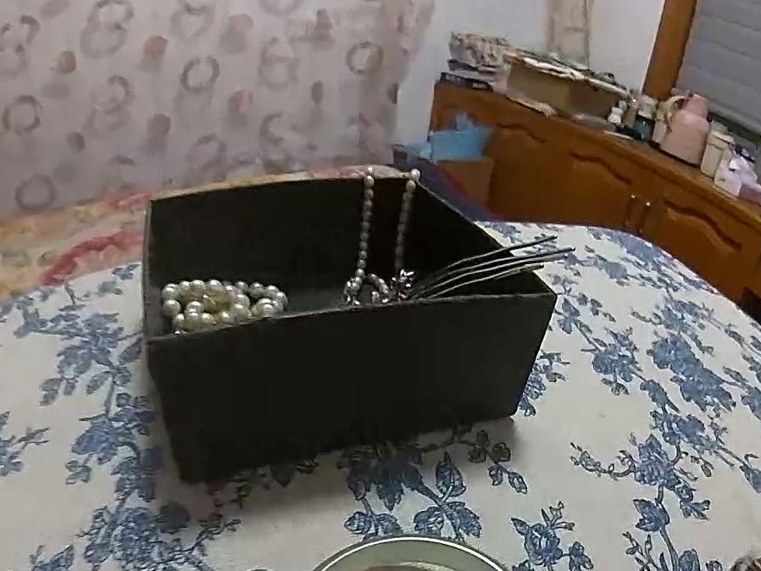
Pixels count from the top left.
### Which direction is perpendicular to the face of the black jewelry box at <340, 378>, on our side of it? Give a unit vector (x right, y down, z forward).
[0.35, 0.48, -0.80]

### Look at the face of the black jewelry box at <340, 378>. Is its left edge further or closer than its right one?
Closer

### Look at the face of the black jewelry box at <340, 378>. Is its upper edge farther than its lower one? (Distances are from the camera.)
No

